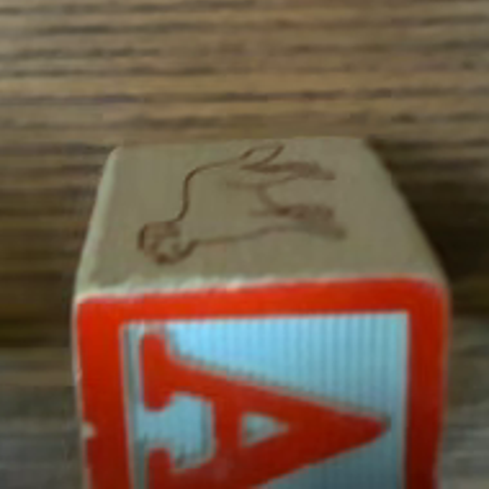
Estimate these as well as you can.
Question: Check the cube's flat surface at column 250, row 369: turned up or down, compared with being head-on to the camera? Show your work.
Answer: Normal (right, down, forward): x=0.05, y=0.47, z=-0.88
Result: Down

